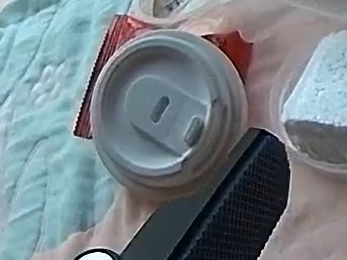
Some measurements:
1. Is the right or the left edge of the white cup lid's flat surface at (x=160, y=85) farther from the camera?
the left edge
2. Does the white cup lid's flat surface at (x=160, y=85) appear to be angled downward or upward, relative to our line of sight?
upward
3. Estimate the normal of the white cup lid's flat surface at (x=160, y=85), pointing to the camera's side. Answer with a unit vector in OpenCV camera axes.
[-0.39, -0.23, -0.89]
